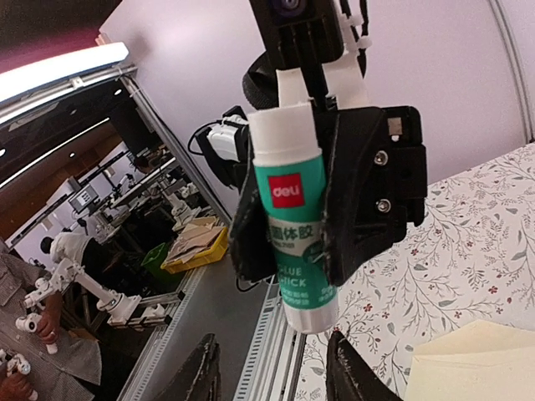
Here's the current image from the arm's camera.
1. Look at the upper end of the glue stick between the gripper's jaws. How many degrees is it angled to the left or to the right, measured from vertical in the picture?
8 deg to the left
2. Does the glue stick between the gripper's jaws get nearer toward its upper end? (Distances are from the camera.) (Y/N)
Y
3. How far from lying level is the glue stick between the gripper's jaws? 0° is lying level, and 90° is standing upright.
67 deg
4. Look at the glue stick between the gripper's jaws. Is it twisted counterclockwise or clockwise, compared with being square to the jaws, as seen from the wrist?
counterclockwise
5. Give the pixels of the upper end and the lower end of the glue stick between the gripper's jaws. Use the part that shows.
column 277, row 107 and column 310, row 333
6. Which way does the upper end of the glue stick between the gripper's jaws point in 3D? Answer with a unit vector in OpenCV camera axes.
[-0.17, -0.94, -0.28]
